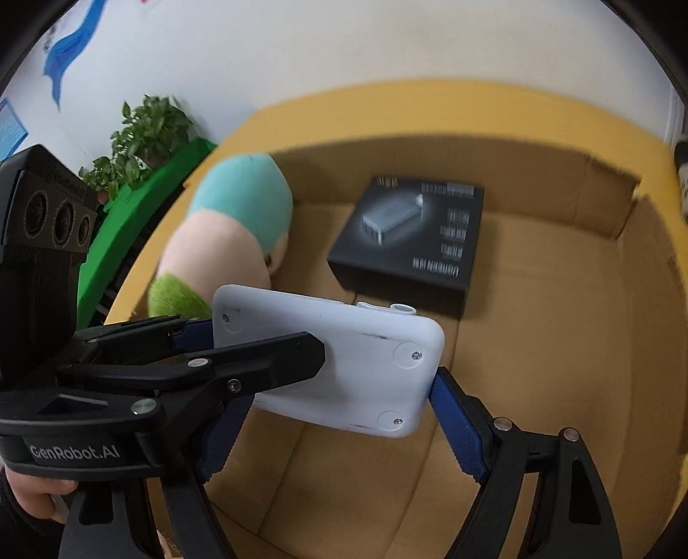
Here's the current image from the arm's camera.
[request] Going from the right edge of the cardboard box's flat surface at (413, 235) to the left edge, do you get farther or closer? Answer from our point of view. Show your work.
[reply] Normal (right, down, forward): [-0.32, -0.51, -0.80]
Result: farther
